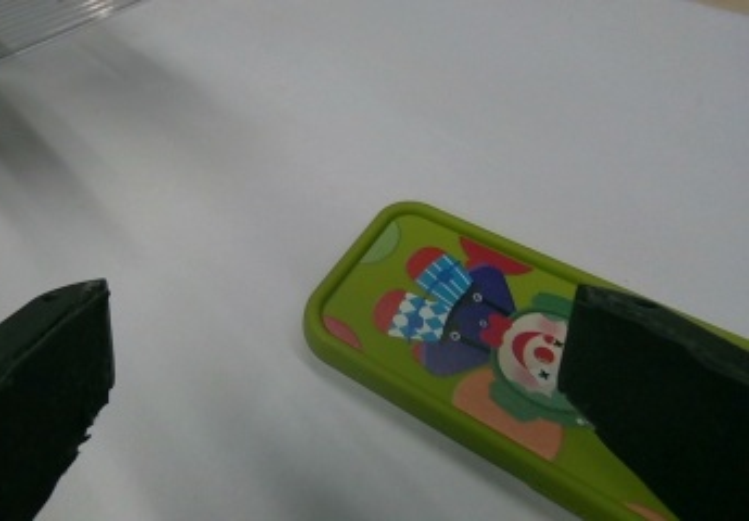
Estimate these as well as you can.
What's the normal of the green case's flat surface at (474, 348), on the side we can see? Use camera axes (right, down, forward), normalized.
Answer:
[0.07, -0.59, -0.80]
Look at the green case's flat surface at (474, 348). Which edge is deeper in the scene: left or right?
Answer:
right
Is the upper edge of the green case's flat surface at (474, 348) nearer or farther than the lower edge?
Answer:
farther
